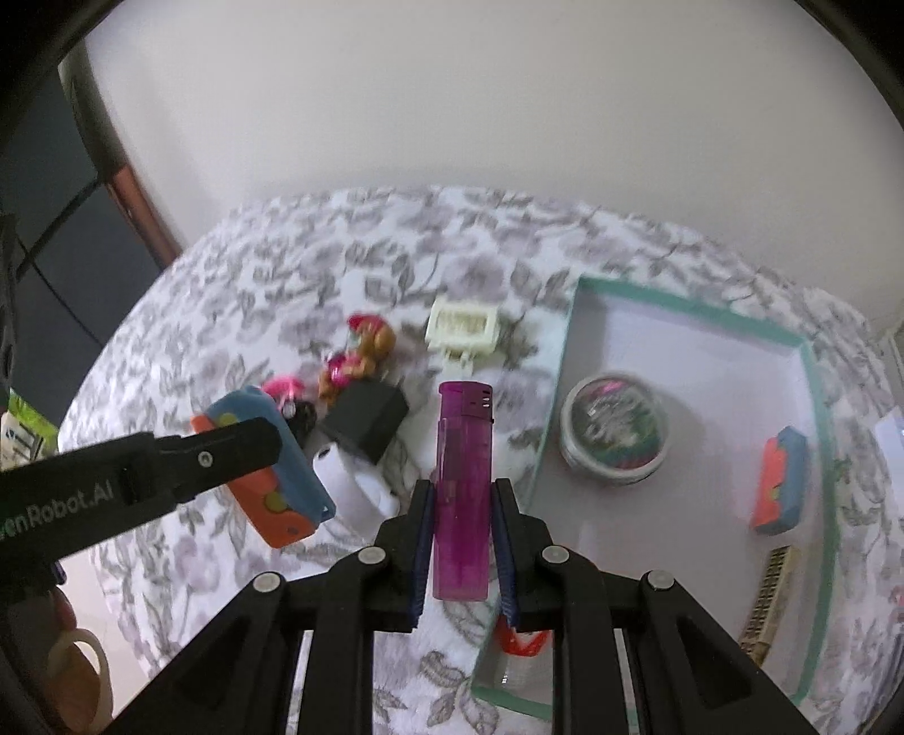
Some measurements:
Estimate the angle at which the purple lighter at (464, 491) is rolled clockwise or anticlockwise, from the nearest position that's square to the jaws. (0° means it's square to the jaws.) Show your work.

Ends: upper (468, 381); lower (459, 600)
Axis, lower to upper (right, down, forward): [0.05, -0.94, 0.35]
Fingers: [0.02, -0.17, 0.99]
Result: 3° clockwise.

